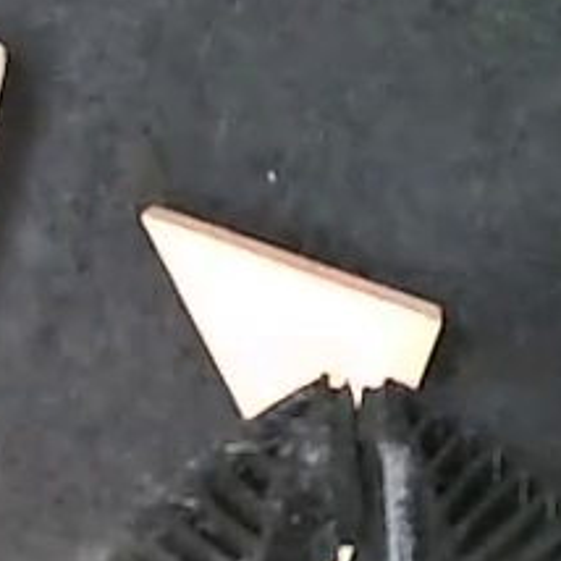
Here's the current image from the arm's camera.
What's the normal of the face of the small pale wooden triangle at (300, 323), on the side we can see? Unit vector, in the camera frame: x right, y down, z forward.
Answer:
x=-0.14, y=0.32, z=-0.94
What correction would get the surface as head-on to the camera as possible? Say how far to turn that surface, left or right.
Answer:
turn it 8° right
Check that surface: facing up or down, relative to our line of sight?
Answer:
down
